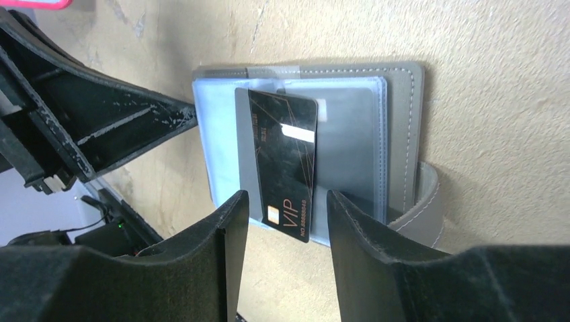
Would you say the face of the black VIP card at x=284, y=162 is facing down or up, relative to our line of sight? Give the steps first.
Normal (right, down, forward): [-0.60, 0.31, -0.74]
Result: Down.
